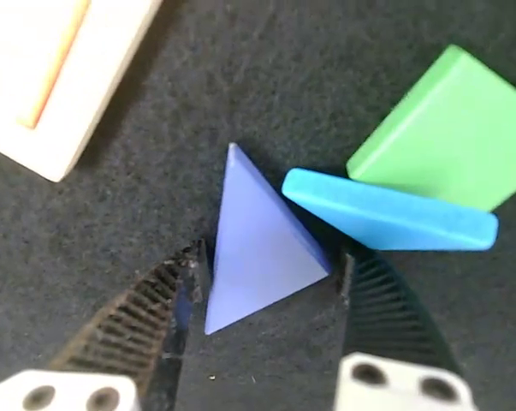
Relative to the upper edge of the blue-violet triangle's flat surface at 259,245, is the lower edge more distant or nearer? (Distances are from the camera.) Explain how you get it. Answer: Normal (right, down, forward): (-0.02, 0.51, -0.86)
Result: More distant
